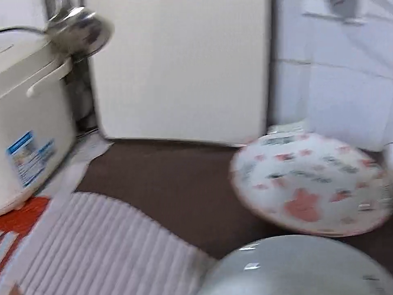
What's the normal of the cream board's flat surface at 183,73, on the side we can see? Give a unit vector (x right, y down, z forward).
x=-0.25, y=0.37, z=-0.90
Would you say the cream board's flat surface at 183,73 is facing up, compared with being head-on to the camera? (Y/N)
N
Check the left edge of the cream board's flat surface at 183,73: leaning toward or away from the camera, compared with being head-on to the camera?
away
